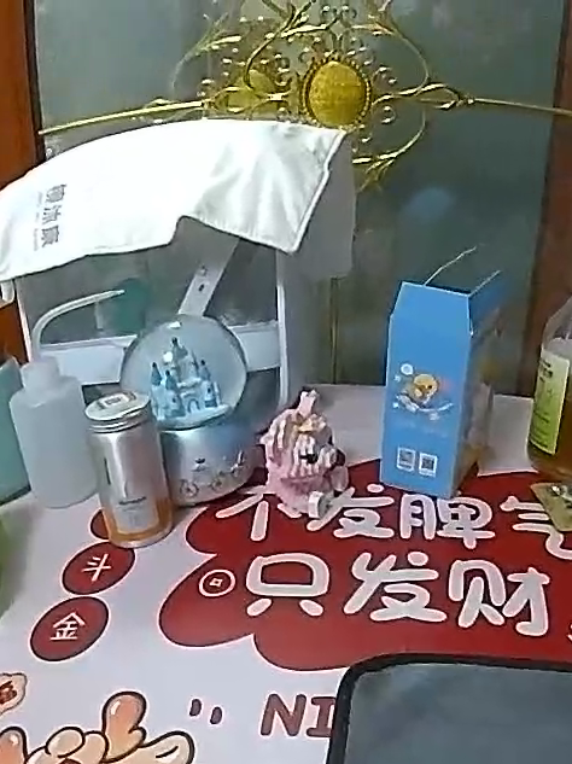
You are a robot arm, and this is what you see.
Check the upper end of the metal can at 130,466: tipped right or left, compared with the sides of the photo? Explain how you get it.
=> Ends: upper 117,392; lower 144,540
Result: Left
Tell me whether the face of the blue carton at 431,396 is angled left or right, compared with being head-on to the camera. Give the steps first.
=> Normal (right, down, forward): (-0.45, 0.36, -0.82)
Result: Left
